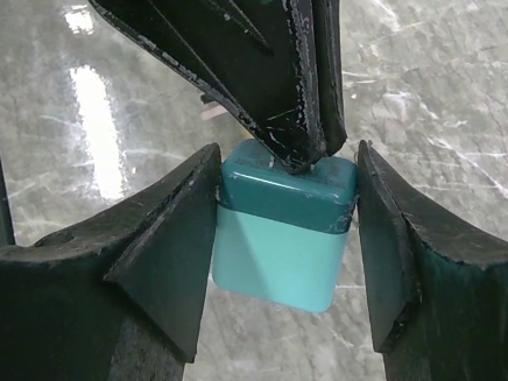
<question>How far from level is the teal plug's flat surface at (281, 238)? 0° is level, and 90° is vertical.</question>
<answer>37°</answer>
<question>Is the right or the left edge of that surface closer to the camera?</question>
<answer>right</answer>
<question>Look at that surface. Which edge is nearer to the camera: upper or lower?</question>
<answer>upper</answer>
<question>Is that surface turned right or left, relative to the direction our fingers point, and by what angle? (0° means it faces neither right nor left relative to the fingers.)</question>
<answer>left by 9°</answer>
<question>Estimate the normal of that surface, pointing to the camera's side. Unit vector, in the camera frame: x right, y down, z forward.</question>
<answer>[-0.24, 0.50, -0.83]</answer>
